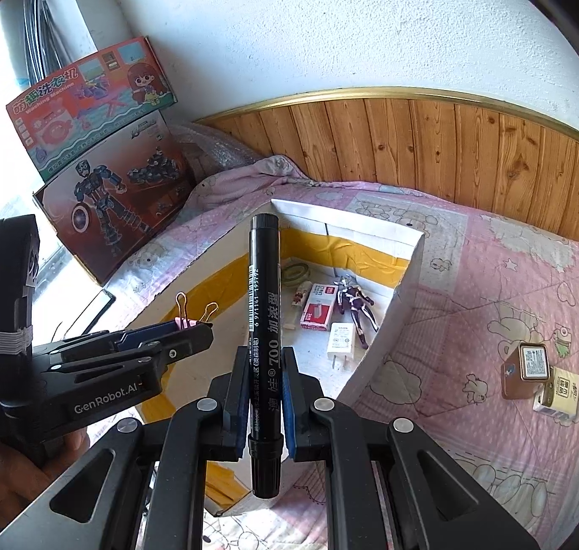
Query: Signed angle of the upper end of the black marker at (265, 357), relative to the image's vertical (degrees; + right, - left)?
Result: -1
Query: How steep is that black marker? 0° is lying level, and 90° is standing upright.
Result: 32 deg
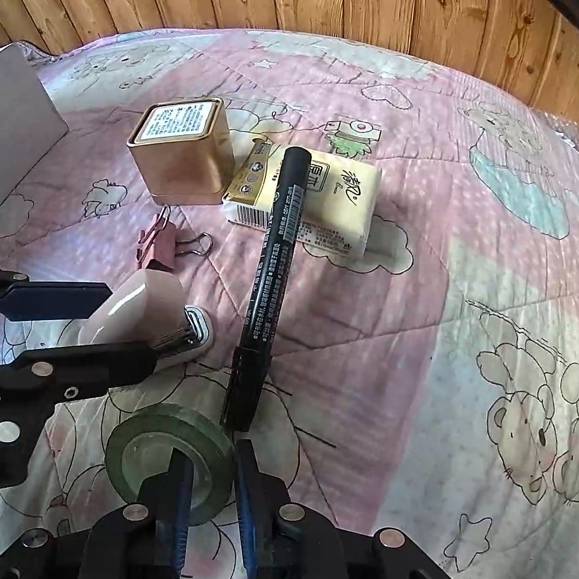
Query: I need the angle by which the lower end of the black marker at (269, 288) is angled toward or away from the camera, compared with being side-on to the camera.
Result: 15 deg toward the camera
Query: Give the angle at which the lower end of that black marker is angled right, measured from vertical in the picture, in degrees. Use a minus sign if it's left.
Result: -13
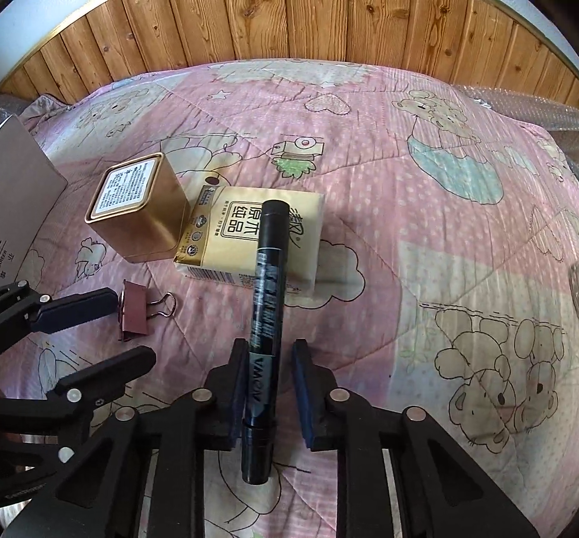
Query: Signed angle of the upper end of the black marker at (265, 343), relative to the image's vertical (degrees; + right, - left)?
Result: 5
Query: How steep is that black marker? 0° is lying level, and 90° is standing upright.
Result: 15 deg
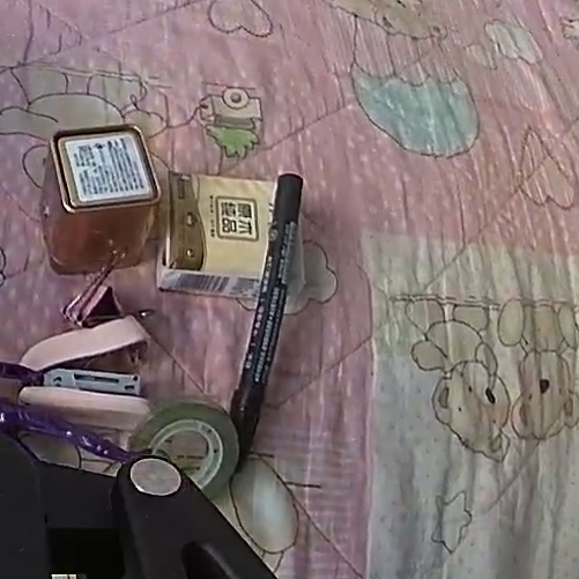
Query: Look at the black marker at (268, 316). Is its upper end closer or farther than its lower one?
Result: farther
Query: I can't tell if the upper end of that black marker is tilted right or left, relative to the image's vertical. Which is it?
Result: right
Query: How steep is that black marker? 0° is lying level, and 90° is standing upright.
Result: 16 deg
